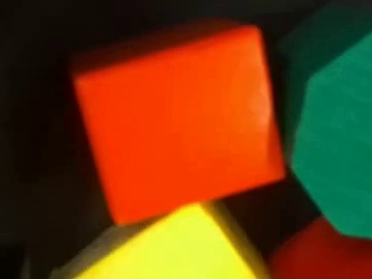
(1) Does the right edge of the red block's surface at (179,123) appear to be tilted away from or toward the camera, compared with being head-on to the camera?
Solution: Away.
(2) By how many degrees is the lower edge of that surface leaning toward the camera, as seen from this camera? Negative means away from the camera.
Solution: -14
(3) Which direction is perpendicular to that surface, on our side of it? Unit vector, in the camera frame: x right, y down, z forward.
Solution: (0.15, 0.26, -0.95)
